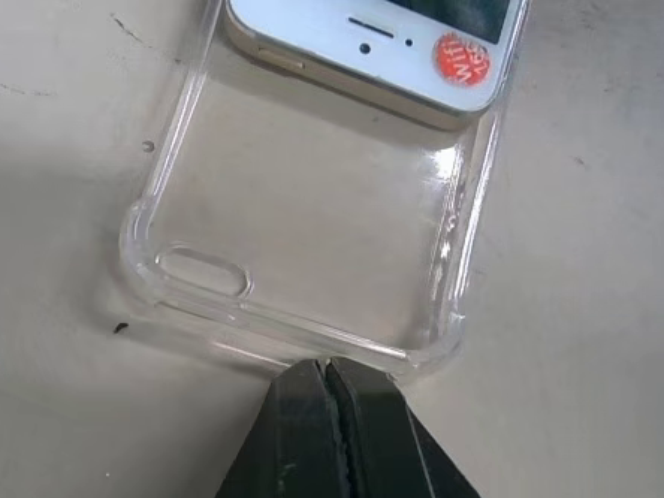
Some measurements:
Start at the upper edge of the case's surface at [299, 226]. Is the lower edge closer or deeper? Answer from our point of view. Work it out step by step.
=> Normal (right, down, forward): x=0.26, y=-0.34, z=-0.90
Result: closer
